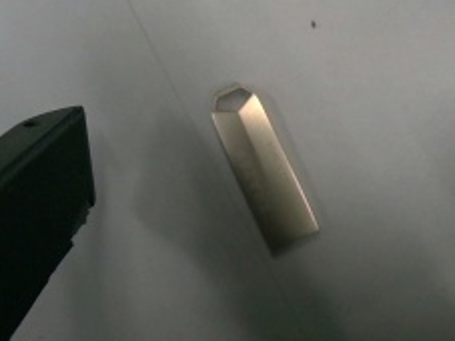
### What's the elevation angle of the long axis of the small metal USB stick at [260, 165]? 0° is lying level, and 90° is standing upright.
1 deg.

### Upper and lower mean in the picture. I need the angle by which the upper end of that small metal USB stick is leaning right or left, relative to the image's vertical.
Left by 26 deg.

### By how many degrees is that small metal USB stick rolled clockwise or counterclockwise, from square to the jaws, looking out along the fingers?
Counterclockwise by 29 deg.

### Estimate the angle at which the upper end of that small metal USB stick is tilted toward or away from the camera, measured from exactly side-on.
0 deg.

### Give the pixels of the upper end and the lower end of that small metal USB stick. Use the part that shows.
[224, 90] and [297, 242]

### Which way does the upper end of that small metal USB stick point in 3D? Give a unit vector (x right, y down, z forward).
x=-0.43, y=-0.90, z=0.02

